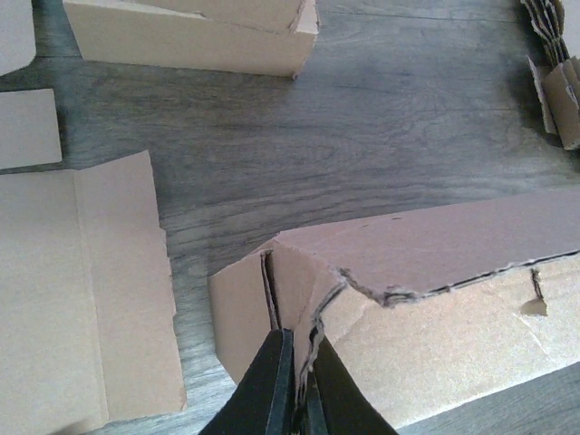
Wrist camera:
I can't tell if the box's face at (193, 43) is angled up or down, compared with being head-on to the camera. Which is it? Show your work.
Normal (right, down, forward): (0.10, 0.98, -0.17)
Result: Down.
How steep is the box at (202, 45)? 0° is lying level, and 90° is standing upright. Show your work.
Ends: right (315, 58); left (68, 29)
Axis, left to right (right, down, forward): (0.94, -0.04, 0.33)
Up: (0.30, -0.23, -0.92)
Result: 1 deg.
